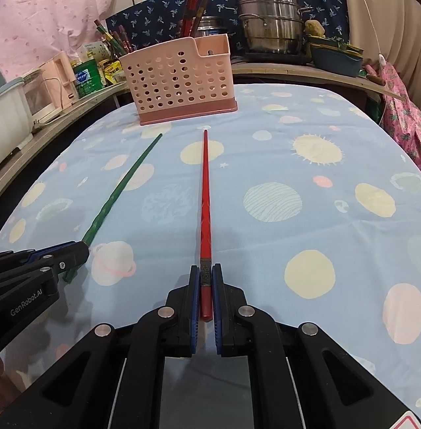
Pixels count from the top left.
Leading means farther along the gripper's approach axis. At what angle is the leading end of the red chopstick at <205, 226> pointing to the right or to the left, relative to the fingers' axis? 0°
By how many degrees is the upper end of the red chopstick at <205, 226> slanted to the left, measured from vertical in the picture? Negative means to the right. 0
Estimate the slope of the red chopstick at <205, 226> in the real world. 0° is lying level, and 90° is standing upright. 2°
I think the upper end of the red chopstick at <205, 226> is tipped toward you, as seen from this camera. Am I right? no
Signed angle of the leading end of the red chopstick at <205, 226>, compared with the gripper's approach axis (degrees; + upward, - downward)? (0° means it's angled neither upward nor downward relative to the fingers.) 33
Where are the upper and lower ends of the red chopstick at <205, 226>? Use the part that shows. <205, 129> and <205, 322>
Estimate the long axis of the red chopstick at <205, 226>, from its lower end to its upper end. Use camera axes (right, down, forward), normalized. (-0.02, -0.72, 0.70)
